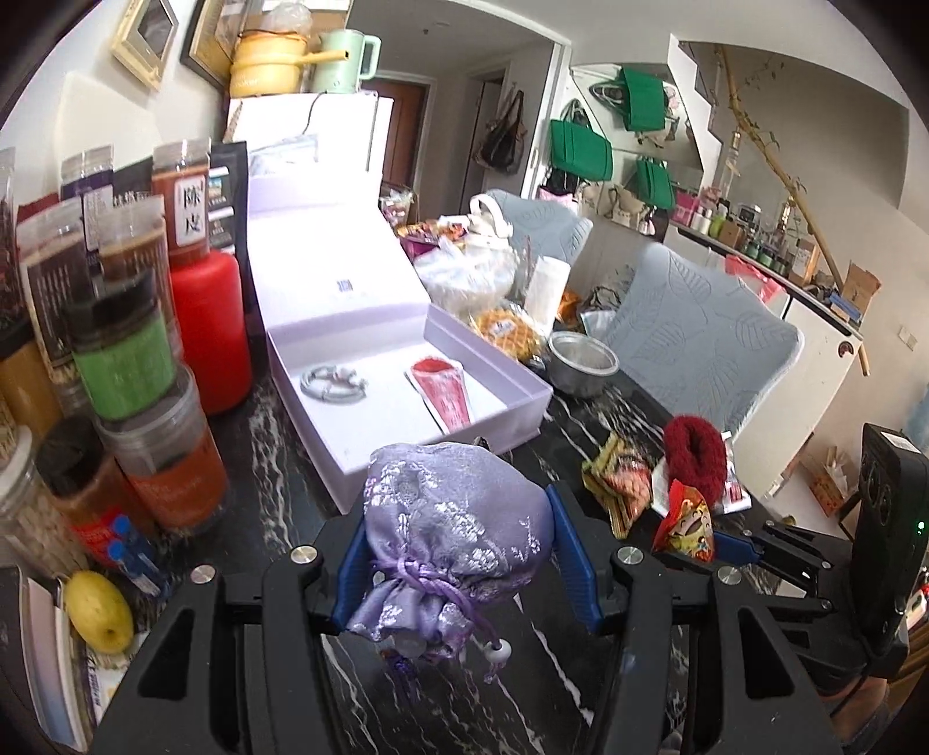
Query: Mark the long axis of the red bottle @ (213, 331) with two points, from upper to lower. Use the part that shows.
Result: (203, 253) and (230, 409)
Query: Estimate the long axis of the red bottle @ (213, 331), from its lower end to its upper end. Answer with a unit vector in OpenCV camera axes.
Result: x=0.13, y=-0.85, z=-0.50
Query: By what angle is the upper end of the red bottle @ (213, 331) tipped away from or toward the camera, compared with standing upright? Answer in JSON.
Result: {"direction": "away", "degrees": 5}
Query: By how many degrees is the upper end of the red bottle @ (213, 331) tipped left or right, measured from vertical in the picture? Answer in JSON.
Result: {"direction": "left", "degrees": 10}
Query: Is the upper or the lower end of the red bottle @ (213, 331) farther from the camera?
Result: Lower.
